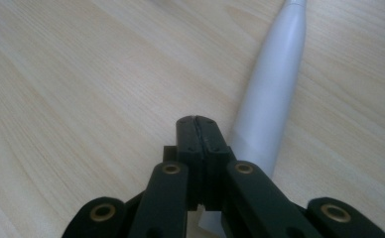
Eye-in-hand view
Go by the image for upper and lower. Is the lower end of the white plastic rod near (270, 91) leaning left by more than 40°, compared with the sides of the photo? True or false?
False
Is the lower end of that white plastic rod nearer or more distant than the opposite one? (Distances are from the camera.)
Nearer
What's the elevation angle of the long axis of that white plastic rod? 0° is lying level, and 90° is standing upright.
1°
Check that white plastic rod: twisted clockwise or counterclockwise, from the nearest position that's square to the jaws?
Clockwise
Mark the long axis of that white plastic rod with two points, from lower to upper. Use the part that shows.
(247, 168) and (297, 0)
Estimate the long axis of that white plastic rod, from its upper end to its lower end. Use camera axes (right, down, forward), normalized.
[-0.37, 0.85, -0.38]
